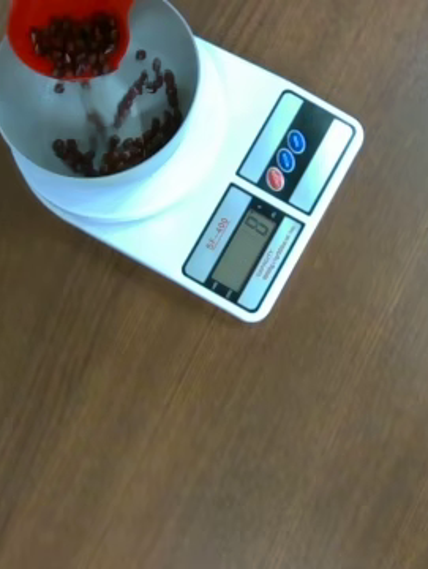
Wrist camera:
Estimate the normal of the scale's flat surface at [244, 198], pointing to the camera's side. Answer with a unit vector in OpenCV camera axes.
x=0.02, y=-0.09, z=-1.00
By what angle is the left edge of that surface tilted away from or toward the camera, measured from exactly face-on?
4 deg toward
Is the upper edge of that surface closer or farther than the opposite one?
farther
